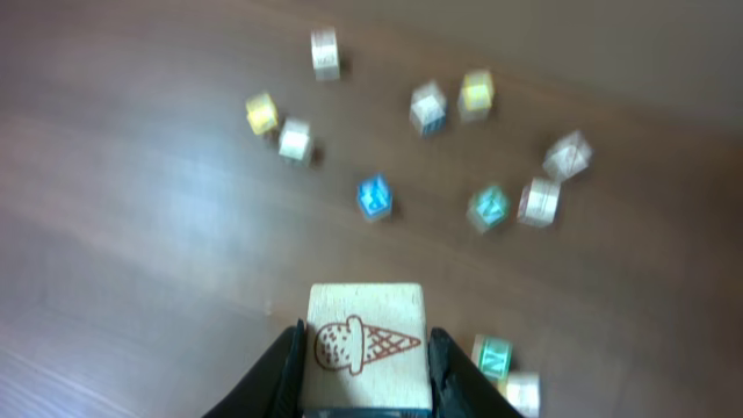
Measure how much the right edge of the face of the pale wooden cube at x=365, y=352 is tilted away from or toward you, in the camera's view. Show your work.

Normal (right, down, forward): [-0.04, -0.58, -0.81]
Result: toward me by 3 degrees

